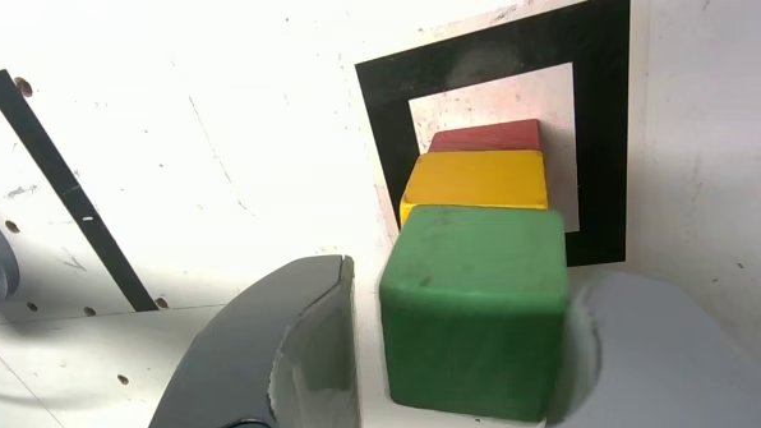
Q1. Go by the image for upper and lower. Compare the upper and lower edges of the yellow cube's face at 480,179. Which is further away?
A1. upper

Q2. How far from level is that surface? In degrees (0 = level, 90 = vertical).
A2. 90 degrees

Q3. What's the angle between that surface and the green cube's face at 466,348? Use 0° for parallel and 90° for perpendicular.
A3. 87 degrees

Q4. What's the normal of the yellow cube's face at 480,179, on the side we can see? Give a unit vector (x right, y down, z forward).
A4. [-0.12, -0.88, -0.45]

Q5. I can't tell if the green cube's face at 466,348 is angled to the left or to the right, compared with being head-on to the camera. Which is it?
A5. left

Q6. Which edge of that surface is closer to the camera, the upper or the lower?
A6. upper

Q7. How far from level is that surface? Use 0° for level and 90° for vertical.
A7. 5 degrees

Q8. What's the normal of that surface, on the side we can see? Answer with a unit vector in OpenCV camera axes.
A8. [-0.28, 0.42, -0.86]

